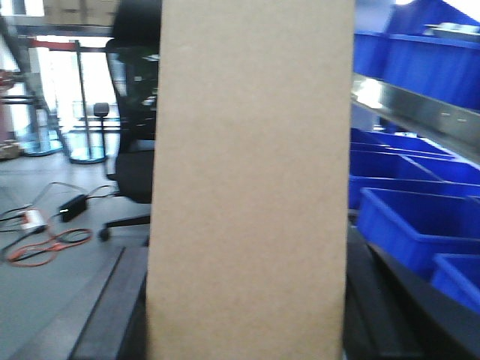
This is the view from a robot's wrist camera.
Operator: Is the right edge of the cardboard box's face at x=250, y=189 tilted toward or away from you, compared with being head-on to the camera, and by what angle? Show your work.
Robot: Normal (right, down, forward): x=0.03, y=0.00, z=-1.00
Result: Away by 4°.
